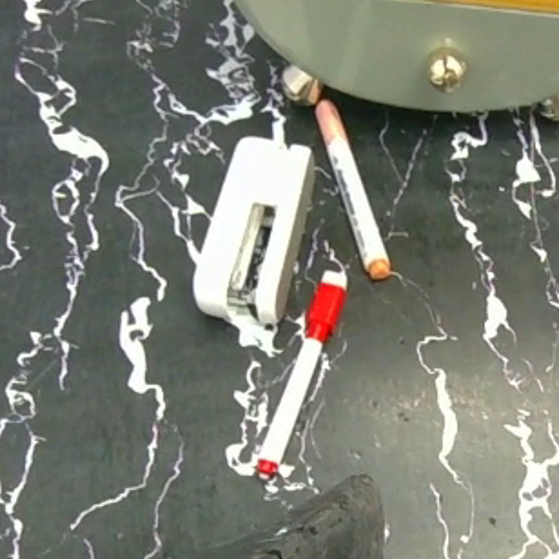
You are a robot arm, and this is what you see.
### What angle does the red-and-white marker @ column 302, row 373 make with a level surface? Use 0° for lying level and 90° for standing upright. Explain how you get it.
Ends: upper column 340, row 272; lower column 263, row 477
Axis, lower to upper (right, down, forward): [0.34, -0.83, 0.44]
Up: [-0.08, -0.55, -0.83]
Result: 4 deg

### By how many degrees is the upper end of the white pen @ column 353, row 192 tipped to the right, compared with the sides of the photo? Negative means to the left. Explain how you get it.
Ends: upper column 322, row 98; lower column 381, row 279
Result: -18

